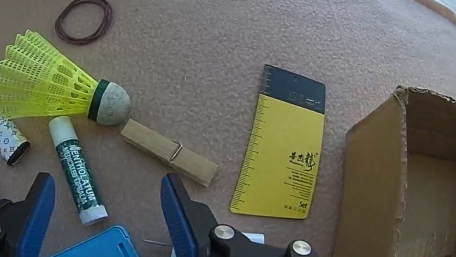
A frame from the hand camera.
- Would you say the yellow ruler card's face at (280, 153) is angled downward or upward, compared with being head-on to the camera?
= Up
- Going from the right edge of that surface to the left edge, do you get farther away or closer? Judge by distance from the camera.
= Closer
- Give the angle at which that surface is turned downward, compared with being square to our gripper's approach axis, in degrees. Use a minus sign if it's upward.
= -39
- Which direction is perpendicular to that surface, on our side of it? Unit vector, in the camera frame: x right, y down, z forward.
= x=0.12, y=-0.33, z=-0.94
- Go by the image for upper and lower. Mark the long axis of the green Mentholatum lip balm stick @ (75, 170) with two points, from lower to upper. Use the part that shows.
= (95, 222) and (56, 117)
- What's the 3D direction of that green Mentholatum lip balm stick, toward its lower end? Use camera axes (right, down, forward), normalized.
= x=0.53, y=0.82, z=-0.22
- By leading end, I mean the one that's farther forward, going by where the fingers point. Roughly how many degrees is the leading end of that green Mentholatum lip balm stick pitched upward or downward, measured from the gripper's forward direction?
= Up by 44°
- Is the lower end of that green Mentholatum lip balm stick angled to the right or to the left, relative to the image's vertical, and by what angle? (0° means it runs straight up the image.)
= Right by 20°
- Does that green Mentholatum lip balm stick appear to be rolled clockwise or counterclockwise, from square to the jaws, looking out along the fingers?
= CCW
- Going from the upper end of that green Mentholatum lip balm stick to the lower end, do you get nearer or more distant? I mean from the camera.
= Nearer
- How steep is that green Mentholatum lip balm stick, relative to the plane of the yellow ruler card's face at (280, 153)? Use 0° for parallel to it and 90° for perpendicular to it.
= 0°
